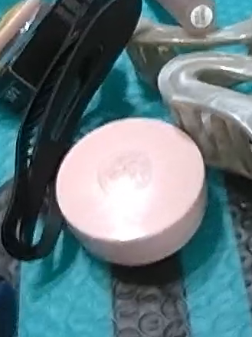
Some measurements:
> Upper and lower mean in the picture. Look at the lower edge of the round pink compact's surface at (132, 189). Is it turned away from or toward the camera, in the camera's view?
toward
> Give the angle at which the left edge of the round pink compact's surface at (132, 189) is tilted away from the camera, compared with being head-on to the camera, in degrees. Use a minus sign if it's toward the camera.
14
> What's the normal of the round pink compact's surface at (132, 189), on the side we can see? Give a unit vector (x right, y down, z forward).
(-0.21, -0.59, -0.78)
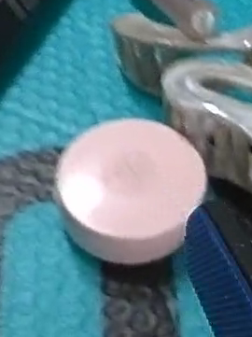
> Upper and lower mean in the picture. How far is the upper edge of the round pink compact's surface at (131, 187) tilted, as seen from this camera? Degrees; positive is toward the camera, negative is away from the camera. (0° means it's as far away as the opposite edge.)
-34
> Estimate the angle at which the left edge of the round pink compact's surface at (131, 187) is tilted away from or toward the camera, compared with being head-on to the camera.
toward by 1°
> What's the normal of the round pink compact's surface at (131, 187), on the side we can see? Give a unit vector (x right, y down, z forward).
(0.00, -0.59, -0.81)
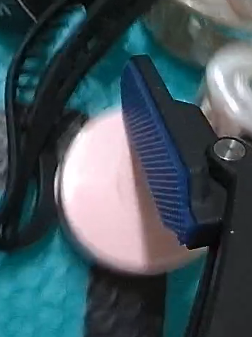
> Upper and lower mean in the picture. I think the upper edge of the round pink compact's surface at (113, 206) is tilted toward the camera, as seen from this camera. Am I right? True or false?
false
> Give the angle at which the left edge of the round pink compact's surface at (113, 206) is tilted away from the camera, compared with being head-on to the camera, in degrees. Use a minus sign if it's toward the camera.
-11
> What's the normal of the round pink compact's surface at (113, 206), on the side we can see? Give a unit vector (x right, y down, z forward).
(0.22, -0.23, -0.95)
